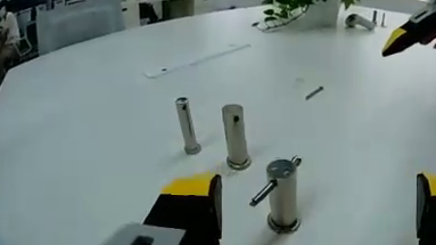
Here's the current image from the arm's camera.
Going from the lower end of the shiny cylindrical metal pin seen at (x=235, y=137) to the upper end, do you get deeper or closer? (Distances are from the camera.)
Closer.
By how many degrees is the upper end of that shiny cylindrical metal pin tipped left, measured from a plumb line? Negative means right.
0
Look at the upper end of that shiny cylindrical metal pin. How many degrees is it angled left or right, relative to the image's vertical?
Left by 7°.
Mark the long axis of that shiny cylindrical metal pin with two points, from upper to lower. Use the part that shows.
(x=232, y=104) and (x=240, y=169)
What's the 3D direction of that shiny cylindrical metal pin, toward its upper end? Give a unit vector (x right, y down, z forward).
[-0.11, -0.83, -0.55]
